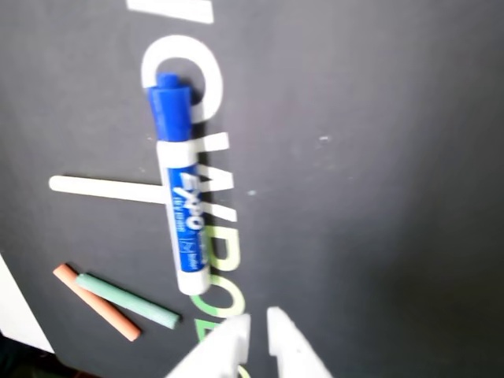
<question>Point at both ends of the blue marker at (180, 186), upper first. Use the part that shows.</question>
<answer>(166, 73) and (194, 295)</answer>
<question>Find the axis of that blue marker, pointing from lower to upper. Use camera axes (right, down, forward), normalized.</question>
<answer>(-0.01, -0.92, -0.40)</answer>
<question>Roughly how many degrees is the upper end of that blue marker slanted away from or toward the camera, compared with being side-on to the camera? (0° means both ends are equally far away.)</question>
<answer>Toward by 26 degrees.</answer>
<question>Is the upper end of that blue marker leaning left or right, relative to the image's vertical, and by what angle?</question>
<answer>Left by 7 degrees.</answer>
